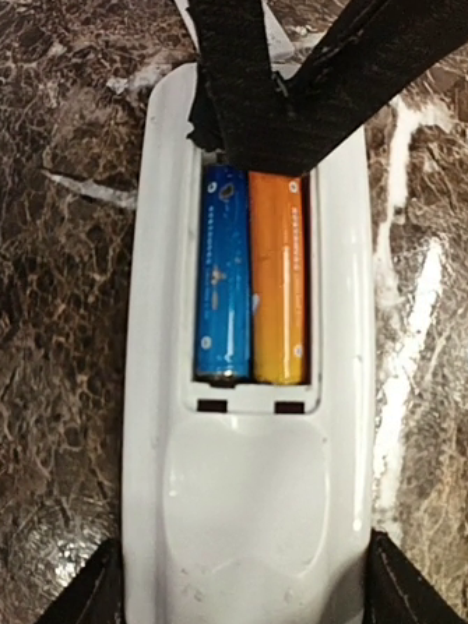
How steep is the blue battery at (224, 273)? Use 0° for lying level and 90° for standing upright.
0 degrees
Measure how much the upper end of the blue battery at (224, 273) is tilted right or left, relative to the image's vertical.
0 degrees
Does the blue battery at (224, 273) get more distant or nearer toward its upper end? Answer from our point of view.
more distant
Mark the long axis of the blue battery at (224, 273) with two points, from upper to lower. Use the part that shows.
(223, 165) and (225, 381)
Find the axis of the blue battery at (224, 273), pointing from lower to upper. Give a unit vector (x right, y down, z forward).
x=-0.01, y=-0.99, z=0.17
